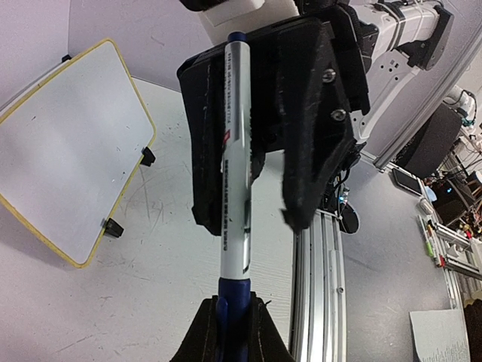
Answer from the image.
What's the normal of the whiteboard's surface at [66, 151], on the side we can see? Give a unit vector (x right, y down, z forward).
x=0.97, y=-0.04, z=-0.25
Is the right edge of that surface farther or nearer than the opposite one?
farther
